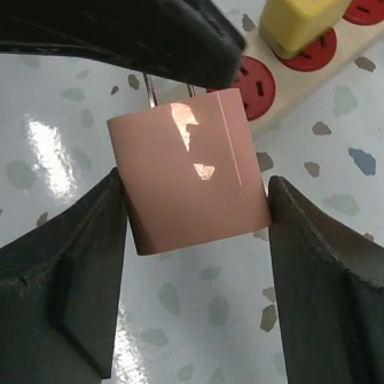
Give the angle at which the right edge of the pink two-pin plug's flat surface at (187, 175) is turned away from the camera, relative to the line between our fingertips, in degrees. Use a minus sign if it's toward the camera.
-3
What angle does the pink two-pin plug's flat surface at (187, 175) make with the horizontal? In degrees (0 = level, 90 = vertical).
15 degrees
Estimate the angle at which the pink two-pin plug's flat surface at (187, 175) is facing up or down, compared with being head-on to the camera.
down by 5 degrees
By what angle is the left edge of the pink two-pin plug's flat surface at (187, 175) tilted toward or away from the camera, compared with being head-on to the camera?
away by 5 degrees
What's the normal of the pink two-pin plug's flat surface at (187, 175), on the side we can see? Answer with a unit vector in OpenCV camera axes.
[-0.08, 0.12, -0.99]
